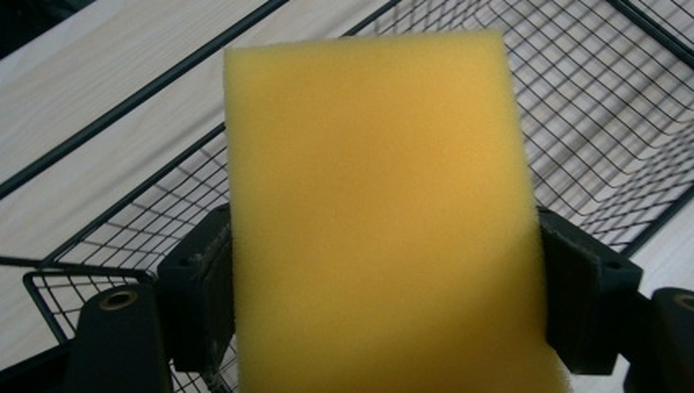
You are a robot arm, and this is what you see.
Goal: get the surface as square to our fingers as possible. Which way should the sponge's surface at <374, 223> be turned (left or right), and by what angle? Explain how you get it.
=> Normal (right, down, forward): x=0.04, y=-0.12, z=-0.99
Fingers: x=0.00, y=-0.32, z=0.95
Result: Turn it 3 degrees left
